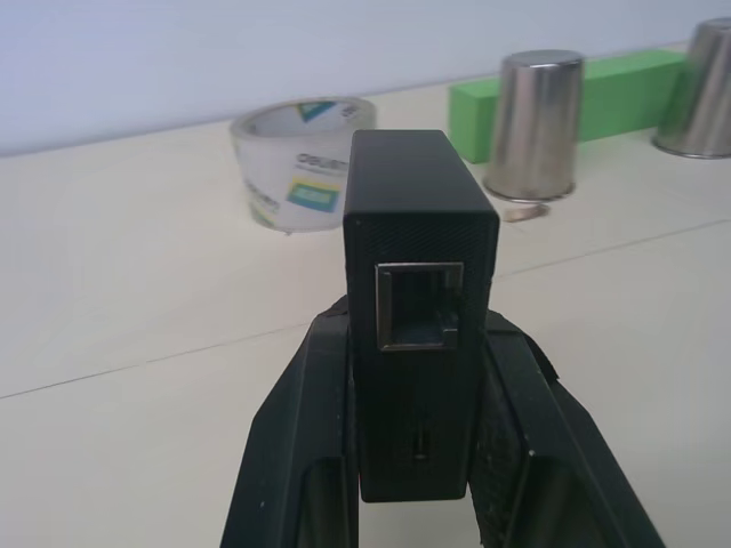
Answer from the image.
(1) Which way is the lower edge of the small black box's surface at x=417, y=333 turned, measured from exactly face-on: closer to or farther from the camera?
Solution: farther
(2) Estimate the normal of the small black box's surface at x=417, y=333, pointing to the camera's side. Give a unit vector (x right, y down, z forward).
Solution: (-0.01, 0.36, -0.93)
